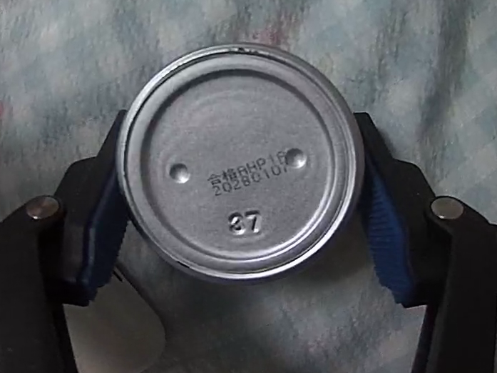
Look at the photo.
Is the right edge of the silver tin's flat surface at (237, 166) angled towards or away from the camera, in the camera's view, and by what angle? Towards the camera by 6 degrees.
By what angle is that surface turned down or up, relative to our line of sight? Down by 7 degrees.
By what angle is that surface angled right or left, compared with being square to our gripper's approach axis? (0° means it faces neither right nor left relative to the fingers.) Left by 6 degrees.
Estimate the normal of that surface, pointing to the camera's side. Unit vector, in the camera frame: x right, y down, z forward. x=-0.07, y=0.17, z=-0.98
